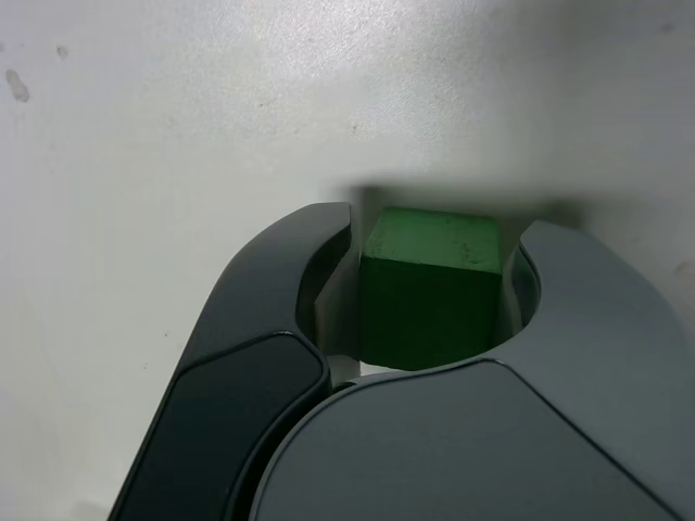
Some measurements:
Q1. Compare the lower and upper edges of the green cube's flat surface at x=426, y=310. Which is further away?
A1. The lower edge.

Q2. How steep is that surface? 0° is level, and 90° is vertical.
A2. 10 deg.

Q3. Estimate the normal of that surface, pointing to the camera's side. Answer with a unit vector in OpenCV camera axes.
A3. x=-0.24, y=0.32, z=-0.92

